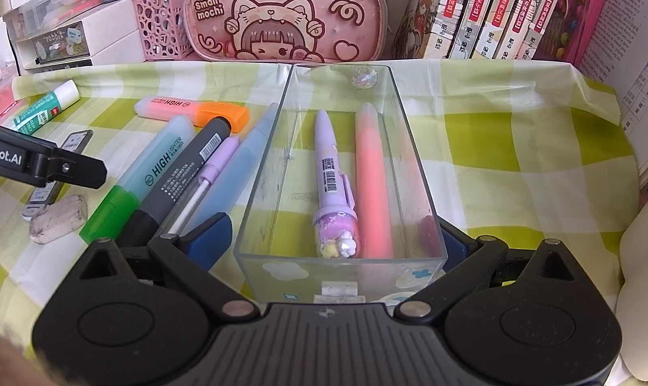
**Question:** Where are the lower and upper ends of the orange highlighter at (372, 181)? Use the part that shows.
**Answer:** (377, 259) and (365, 103)

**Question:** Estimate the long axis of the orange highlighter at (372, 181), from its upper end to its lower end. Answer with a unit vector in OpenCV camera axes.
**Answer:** (-0.07, 0.70, -0.71)

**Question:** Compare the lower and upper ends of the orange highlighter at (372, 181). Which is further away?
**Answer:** The upper end

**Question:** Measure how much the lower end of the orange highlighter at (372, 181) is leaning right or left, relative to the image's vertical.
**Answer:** 4 deg right

